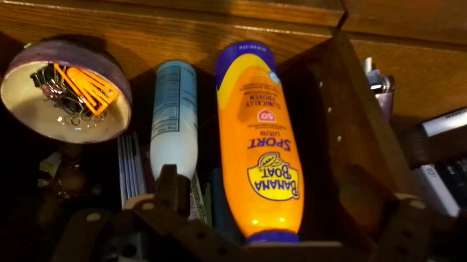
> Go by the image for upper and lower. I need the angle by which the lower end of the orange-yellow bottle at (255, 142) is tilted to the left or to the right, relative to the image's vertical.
6° right.
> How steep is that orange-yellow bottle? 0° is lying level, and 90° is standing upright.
87°.
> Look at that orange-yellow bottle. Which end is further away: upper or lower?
Upper.
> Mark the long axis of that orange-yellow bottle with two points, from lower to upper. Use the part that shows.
(266, 244) and (244, 42)
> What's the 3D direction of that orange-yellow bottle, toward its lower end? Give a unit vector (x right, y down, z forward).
(0.06, 0.82, -0.57)
